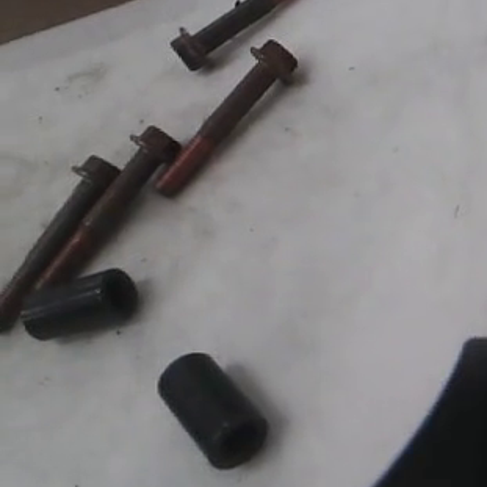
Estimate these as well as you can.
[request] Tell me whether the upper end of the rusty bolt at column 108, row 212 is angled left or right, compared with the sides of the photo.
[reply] Right
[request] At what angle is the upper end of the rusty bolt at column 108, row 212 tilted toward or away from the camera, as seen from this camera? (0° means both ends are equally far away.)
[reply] Away by 2 degrees
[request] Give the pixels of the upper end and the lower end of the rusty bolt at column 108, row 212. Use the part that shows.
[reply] column 167, row 134 and column 46, row 295
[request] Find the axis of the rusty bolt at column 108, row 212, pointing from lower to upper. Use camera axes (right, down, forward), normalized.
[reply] (0.53, -0.84, 0.07)
